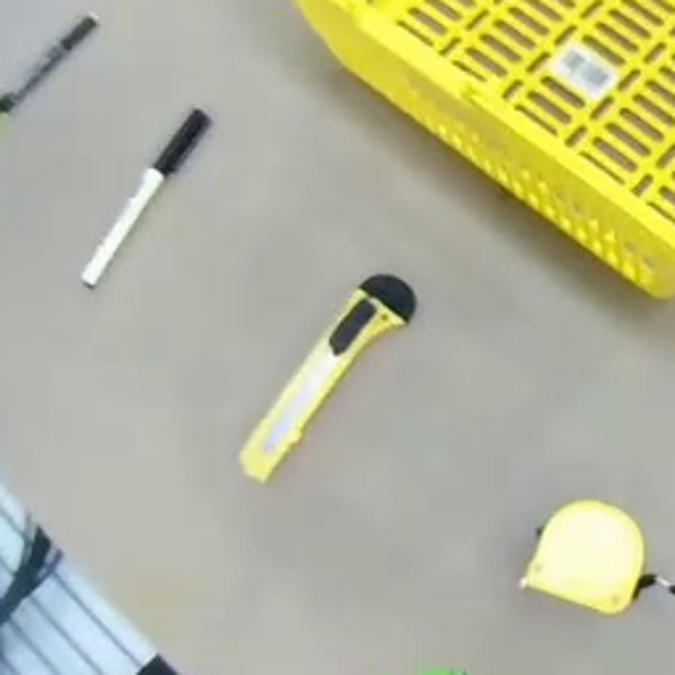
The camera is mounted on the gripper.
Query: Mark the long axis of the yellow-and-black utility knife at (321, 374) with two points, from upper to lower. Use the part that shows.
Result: (398, 277) and (248, 473)
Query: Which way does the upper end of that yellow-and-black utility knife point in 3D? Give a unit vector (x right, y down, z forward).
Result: [0.62, -0.78, 0.01]
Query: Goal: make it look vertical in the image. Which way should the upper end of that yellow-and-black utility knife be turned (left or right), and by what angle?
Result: turn it 37° left
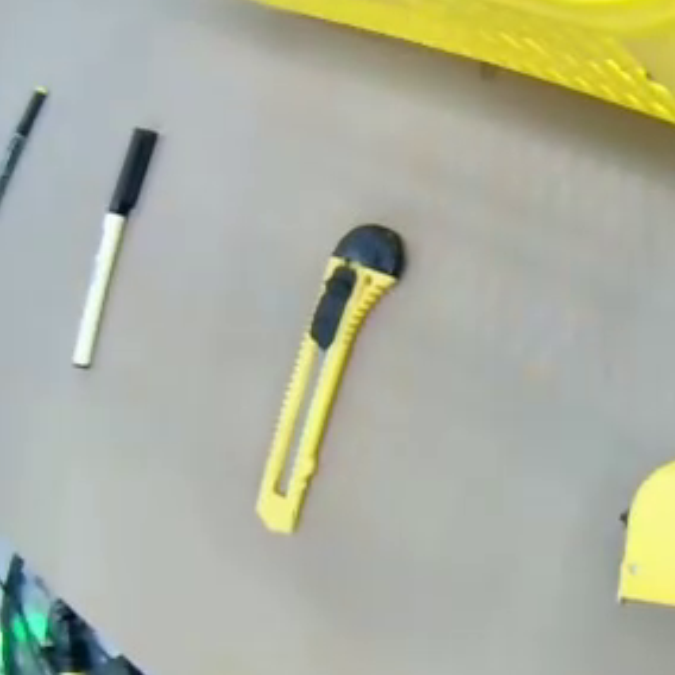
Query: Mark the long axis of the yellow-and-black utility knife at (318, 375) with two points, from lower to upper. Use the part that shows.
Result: (270, 529) and (375, 223)
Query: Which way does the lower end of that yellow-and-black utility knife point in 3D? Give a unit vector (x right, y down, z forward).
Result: [-0.34, 0.93, 0.14]
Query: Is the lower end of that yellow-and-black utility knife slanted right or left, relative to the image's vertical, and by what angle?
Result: 19° left
